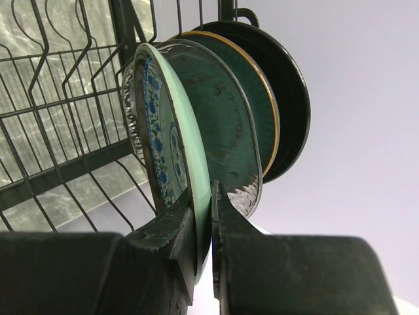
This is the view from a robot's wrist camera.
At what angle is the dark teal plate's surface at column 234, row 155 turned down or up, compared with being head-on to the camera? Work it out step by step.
Normal (right, down, forward): x=-0.61, y=0.20, z=-0.76
Result: Down by 13°.
